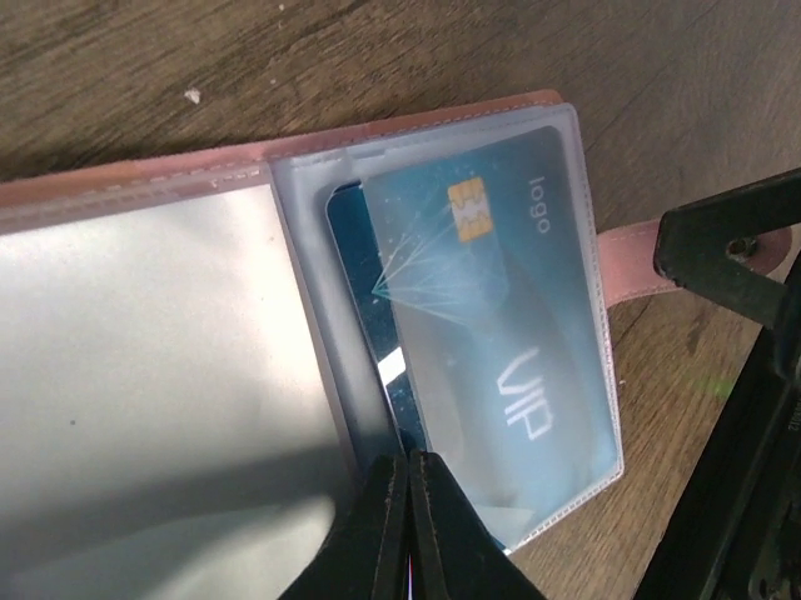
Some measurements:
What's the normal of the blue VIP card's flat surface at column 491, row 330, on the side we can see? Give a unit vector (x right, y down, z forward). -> (0.49, 0.11, -0.86)
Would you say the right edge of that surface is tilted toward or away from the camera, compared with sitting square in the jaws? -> away
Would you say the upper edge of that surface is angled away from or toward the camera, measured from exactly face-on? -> toward
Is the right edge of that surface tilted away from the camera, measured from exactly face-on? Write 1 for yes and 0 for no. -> 1
